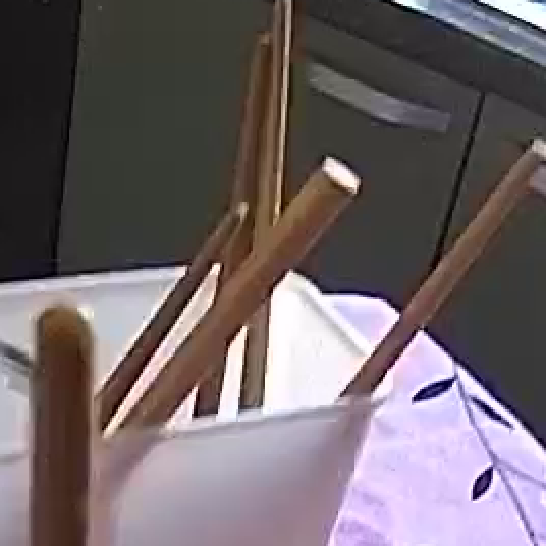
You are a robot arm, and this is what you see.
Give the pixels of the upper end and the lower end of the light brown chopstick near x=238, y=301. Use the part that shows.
x=345, y=166 and x=131, y=438
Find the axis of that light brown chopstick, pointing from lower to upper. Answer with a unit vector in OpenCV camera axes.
x=0.58, y=-0.74, z=-0.33
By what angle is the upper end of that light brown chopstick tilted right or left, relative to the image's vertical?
right by 38 degrees
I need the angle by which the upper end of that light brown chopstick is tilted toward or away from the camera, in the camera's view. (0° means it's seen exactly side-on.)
toward by 22 degrees
